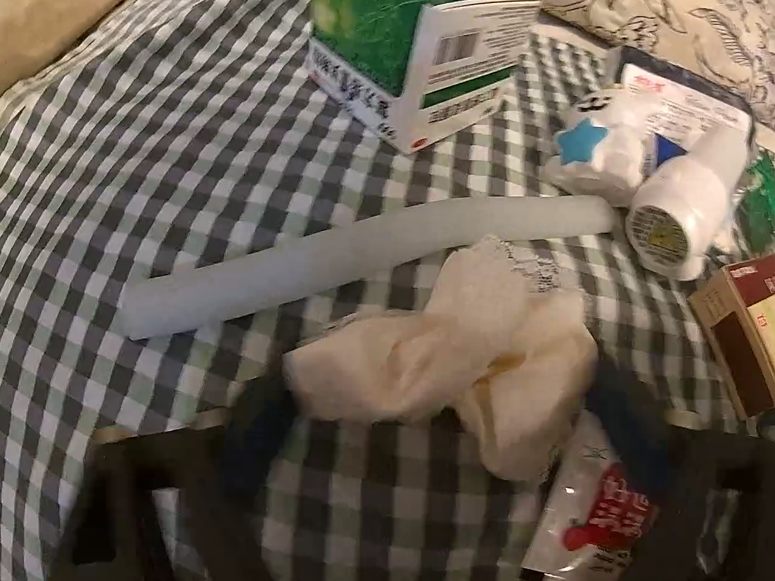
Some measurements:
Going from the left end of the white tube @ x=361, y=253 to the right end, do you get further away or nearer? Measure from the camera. Further away
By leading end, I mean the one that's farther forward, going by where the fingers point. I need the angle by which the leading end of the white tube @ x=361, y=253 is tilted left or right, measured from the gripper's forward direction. Right by 65°
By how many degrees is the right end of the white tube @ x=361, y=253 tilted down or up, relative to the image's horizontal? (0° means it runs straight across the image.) Up by 14°
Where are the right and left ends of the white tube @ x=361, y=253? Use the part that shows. x=609, y=192 and x=119, y=315
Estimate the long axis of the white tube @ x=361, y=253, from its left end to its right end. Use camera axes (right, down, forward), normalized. [0.94, -0.27, 0.21]
